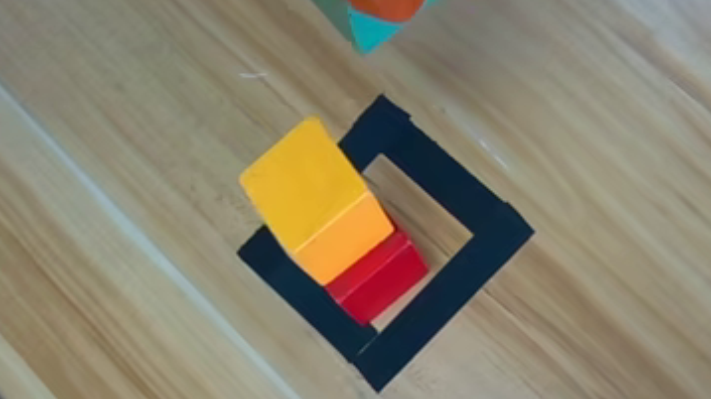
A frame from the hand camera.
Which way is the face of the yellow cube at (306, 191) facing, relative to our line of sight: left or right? Left.
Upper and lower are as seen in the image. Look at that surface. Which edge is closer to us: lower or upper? Lower.
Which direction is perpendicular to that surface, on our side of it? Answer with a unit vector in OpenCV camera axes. [-0.27, -0.38, -0.89]
